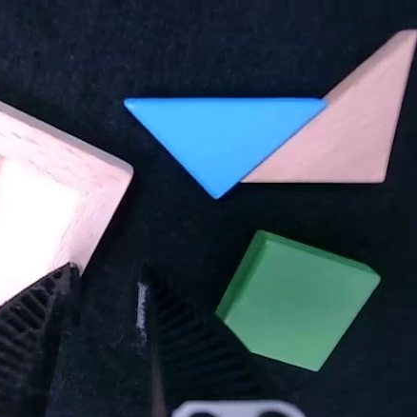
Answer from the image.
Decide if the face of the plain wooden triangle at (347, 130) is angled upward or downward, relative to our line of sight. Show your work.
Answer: Normal (right, down, forward): (0.17, 0.38, -0.91)
Result: Down
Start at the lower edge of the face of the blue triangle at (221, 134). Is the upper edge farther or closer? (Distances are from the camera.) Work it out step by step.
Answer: Normal (right, down, forward): (0.14, 0.36, -0.92)
Result: Closer
